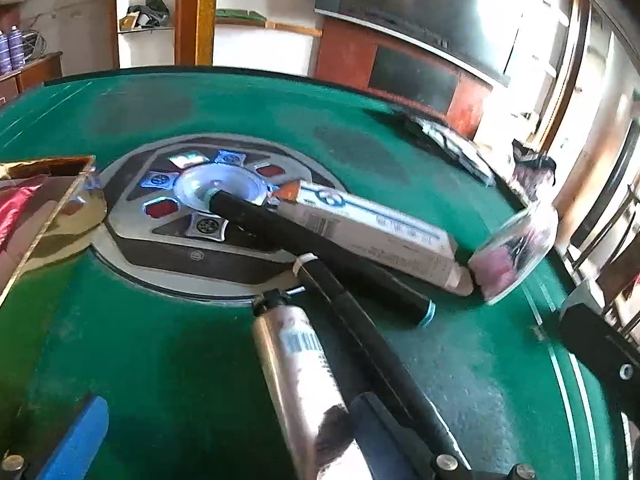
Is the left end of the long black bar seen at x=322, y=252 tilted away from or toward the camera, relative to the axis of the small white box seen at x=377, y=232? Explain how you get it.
Ends: left x=206, y=196; right x=432, y=317
Axis, right to left (right, down, forward): [-0.88, -0.45, 0.15]
Other ends: left x=273, y=192; right x=476, y=281
Other axis, right to left: [-0.93, -0.34, -0.10]
Result: away
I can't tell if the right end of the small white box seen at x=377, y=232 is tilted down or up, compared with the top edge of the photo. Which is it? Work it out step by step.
Ends: right x=476, y=281; left x=273, y=192
Result: down
